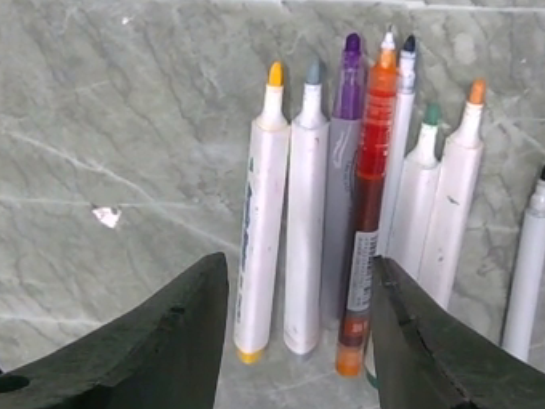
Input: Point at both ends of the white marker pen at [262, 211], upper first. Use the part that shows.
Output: [276, 63] and [248, 363]
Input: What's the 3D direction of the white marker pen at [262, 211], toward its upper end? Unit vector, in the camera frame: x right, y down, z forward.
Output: [0.09, -0.91, -0.41]
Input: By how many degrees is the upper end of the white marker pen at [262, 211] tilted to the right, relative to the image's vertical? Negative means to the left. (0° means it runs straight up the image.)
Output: 5
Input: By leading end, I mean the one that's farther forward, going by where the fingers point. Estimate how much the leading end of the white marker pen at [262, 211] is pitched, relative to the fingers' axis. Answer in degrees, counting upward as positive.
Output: 63
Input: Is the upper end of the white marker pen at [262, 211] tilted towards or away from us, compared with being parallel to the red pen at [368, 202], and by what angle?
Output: towards us by 2°
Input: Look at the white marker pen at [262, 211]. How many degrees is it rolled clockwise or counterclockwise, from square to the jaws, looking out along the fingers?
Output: clockwise by 8°
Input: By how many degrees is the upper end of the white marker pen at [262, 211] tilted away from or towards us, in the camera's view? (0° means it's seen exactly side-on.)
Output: towards us by 27°
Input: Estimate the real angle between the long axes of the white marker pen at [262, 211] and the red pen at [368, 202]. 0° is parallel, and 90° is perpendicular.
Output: 4°
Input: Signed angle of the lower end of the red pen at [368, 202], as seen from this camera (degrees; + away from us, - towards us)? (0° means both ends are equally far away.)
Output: 23
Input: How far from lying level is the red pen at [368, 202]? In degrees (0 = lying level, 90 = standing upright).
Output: 4°
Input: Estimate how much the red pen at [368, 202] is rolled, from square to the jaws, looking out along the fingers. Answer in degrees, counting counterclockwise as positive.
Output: -5
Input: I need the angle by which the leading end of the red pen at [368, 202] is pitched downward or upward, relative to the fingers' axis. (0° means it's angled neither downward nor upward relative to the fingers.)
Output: upward by 61°
